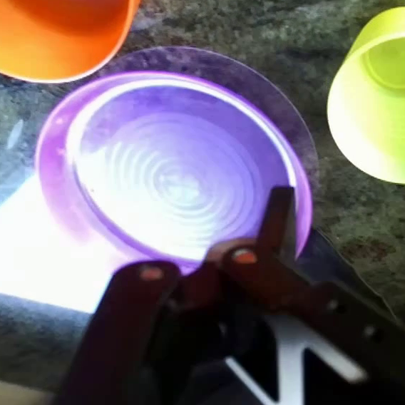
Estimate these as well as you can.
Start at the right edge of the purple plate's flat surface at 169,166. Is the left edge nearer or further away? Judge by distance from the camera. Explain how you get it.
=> Normal (right, down, forward): (-0.30, 0.58, -0.76)
Result: further away
